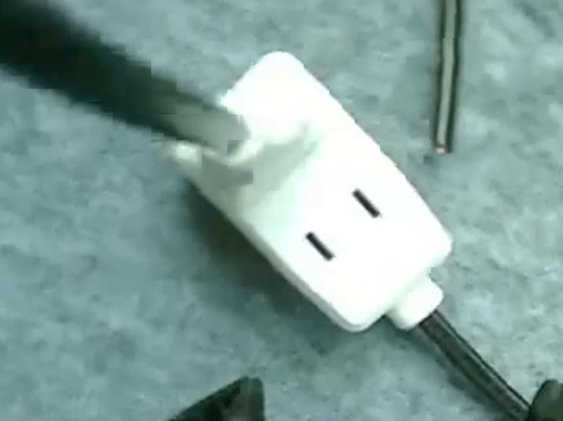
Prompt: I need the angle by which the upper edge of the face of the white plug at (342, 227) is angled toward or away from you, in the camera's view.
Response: toward by 7 deg

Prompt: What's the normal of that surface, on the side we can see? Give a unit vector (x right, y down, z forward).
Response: x=0.01, y=0.10, z=-0.99

